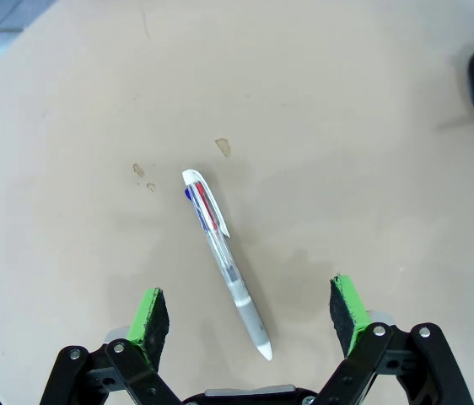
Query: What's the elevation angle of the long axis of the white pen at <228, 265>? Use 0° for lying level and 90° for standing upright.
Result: 1°
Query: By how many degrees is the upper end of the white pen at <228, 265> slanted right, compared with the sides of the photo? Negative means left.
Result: -22
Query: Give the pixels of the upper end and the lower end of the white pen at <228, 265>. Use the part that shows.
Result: <190, 168> and <268, 360>
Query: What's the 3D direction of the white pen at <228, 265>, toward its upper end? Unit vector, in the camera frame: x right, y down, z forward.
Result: x=-0.36, y=-0.93, z=-0.06
